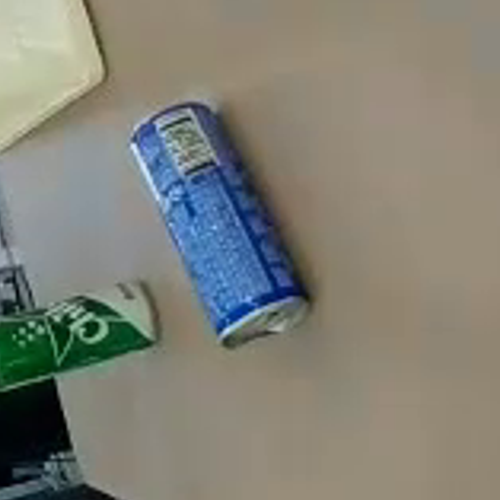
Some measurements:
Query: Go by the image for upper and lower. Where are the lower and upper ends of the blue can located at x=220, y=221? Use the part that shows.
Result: x=271, y=335 and x=165, y=109
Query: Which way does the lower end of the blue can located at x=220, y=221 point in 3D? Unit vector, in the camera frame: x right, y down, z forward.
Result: x=0.40, y=0.85, z=-0.35
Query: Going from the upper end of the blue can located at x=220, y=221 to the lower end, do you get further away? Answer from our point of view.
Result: No
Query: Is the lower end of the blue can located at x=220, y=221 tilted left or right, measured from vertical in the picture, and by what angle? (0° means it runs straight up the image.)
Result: Right by 25°
